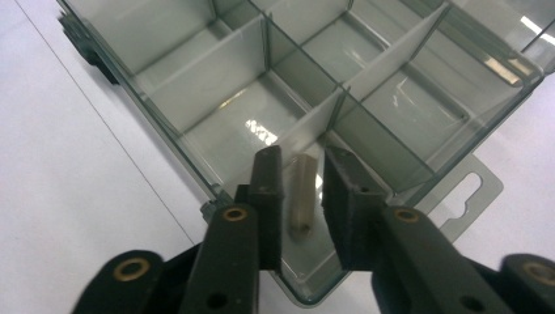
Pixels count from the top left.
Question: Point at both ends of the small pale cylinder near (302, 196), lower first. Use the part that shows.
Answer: (300, 240) and (304, 153)

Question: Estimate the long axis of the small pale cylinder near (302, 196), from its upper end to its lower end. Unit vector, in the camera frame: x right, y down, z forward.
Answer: x=-0.08, y=0.93, z=-0.37

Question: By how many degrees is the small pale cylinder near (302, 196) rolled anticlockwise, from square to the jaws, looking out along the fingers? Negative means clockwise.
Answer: -6

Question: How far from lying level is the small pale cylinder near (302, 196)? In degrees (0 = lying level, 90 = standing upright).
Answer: 5 degrees.

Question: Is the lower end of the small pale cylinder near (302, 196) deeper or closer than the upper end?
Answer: Closer.

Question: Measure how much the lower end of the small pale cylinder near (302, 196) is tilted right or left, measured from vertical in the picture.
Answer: 3 degrees left.

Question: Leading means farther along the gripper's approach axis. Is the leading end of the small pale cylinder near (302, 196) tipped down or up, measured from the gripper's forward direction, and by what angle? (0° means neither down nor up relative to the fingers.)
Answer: 50 degrees up.

